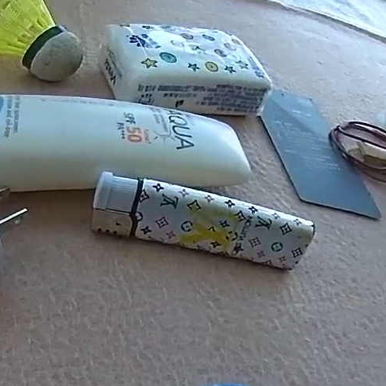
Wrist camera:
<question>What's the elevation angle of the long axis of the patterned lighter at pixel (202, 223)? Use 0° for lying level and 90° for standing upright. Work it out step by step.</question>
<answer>Ends: right (310, 251); left (92, 202)
Axis, left to right (right, down, forward): (0.95, 0.24, 0.22)
Up: (0.32, -0.68, -0.67)
Result: 0 degrees.</answer>
